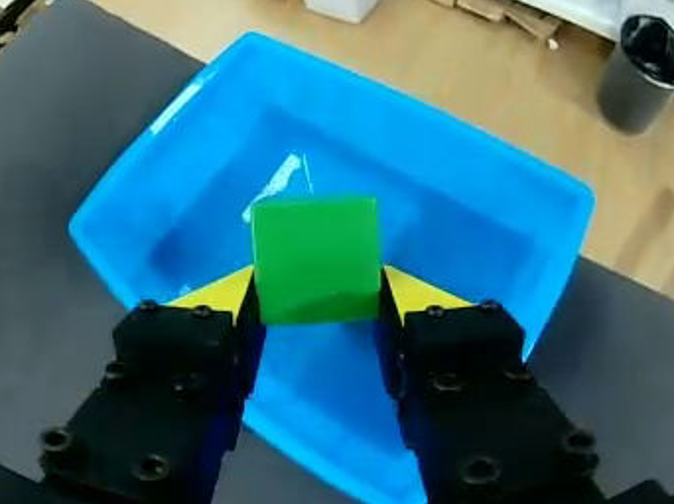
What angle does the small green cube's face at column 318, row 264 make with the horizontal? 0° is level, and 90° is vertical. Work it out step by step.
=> Normal (right, down, forward): (0.09, 0.24, -0.97)
Up: (-0.14, -0.26, -0.96)
Result: 32°
